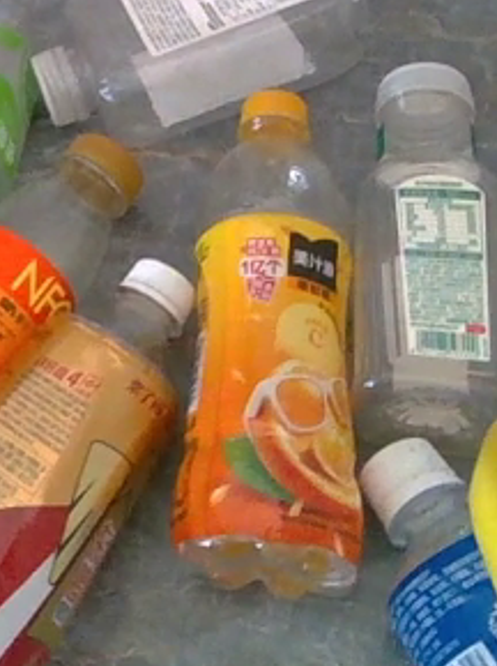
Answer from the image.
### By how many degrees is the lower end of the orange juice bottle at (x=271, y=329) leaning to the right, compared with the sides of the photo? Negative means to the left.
1

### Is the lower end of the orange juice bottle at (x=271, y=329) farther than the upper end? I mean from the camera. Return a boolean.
false

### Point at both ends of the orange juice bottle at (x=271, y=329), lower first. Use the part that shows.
(x=273, y=594) and (x=268, y=91)

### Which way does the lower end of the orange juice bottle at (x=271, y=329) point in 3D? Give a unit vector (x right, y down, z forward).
[-0.03, 0.89, -0.46]

